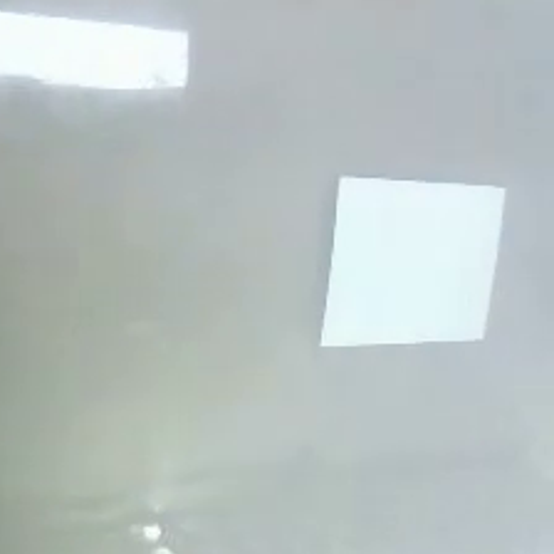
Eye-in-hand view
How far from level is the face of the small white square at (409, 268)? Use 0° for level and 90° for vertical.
3 degrees
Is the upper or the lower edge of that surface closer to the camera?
Upper
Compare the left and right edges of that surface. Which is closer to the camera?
Left
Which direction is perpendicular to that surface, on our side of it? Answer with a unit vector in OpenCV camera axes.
[0.51, 0.29, -0.81]
